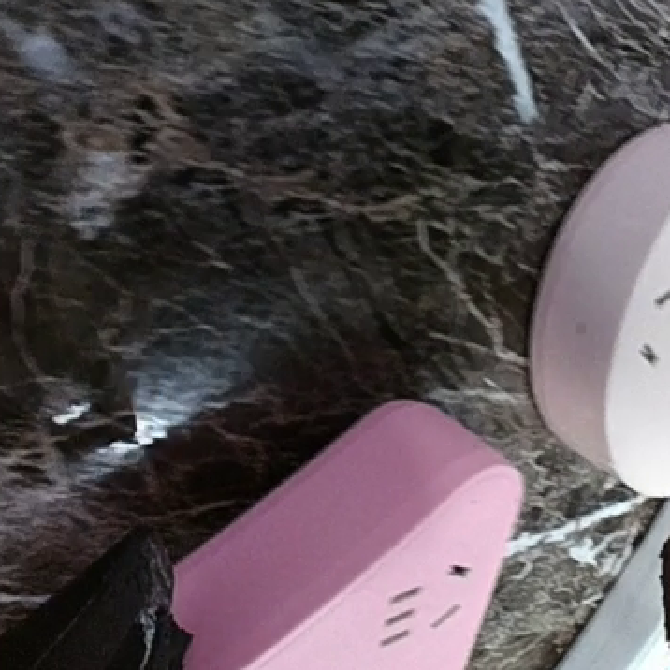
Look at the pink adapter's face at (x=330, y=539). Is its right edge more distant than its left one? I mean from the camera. No.
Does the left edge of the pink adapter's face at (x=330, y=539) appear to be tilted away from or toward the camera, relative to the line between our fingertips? Away.
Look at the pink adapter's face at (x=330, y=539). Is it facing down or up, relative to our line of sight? Up.
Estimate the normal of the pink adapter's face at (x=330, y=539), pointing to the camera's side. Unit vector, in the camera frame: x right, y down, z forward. x=-0.29, y=-0.66, z=-0.70
